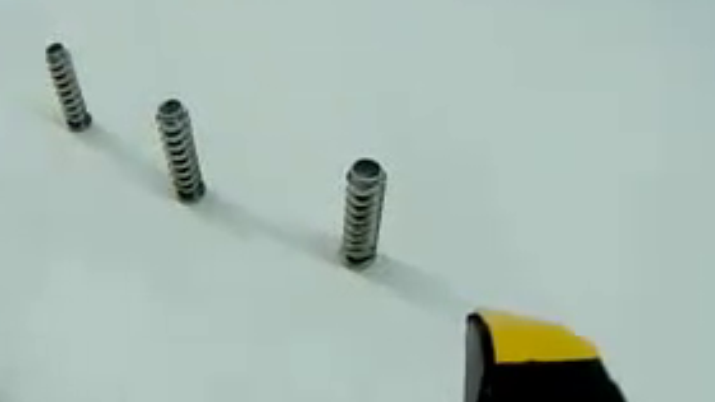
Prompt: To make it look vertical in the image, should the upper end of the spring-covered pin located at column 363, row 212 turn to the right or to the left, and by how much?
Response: Turn it 6° to the left.

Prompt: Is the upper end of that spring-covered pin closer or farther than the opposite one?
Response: Closer.

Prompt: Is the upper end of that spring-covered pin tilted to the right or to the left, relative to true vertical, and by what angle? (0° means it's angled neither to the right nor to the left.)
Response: 0°.

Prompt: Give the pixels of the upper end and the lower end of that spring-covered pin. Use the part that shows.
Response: column 368, row 158 and column 356, row 266

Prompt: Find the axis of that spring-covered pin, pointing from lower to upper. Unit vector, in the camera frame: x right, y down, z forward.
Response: [0.05, -0.66, -0.75]

